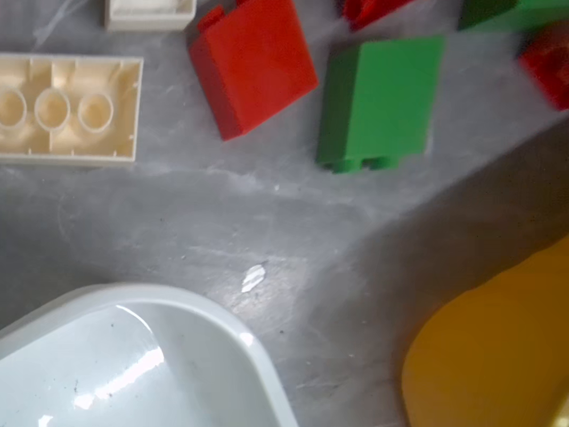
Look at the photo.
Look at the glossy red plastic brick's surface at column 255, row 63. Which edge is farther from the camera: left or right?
the right edge
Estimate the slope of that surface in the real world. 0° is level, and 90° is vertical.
1 degree
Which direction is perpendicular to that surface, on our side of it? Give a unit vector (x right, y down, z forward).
[0.57, 0.02, -0.82]
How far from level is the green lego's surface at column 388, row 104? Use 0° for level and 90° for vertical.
2 degrees
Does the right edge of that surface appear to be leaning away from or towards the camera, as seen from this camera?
away from the camera
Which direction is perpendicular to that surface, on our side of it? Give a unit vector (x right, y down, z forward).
[0.55, 0.03, -0.83]
